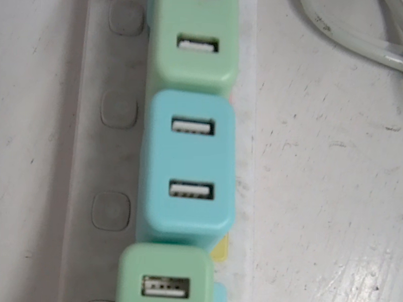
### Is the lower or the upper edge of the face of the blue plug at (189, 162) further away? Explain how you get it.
Normal (right, down, forward): x=0.19, y=-0.46, z=-0.87
Result: Upper.

